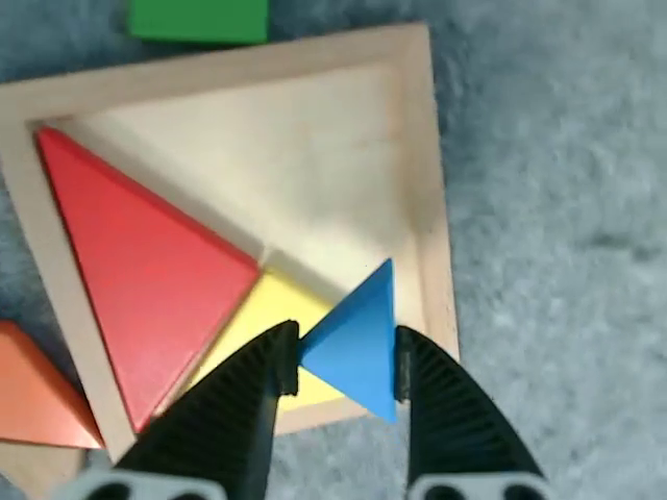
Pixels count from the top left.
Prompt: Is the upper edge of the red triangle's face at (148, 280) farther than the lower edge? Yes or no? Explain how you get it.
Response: Normal (right, down, forward): [0.15, 0.26, -0.96]
Result: no

